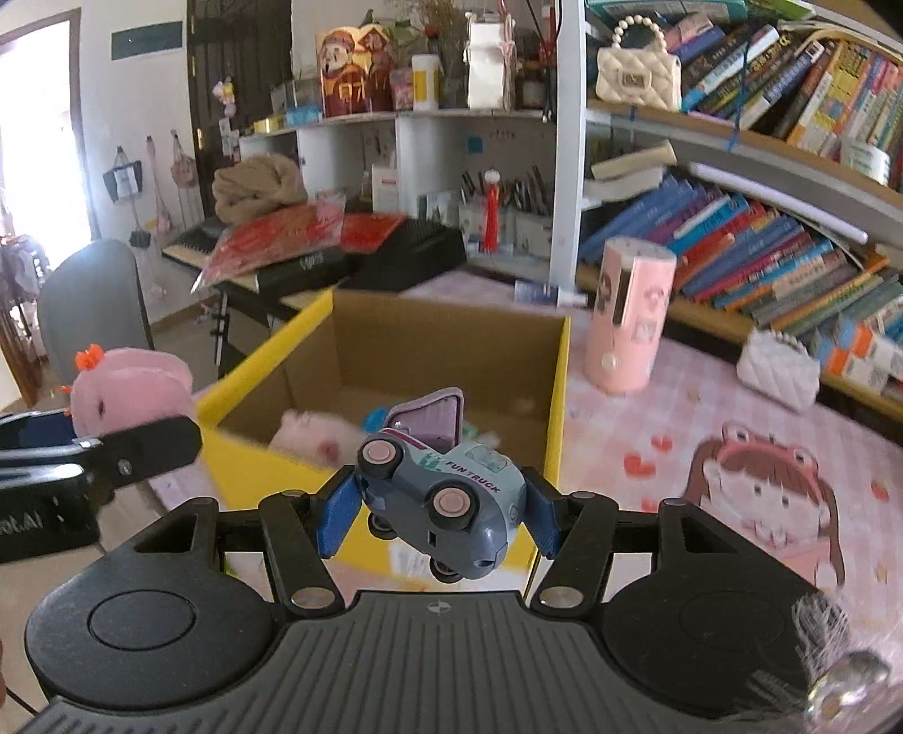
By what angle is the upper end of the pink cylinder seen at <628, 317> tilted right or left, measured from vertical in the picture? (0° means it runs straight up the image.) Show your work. Ends: upper <642, 240>; lower <610, 395>
Result: 12 degrees right
